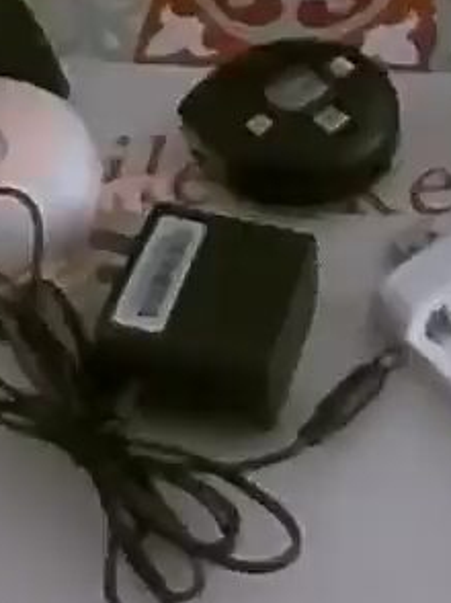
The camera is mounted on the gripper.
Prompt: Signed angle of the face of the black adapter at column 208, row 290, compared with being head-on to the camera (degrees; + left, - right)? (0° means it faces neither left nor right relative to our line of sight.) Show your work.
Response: Normal (right, down, forward): (-0.01, -0.66, -0.75)
Result: 1

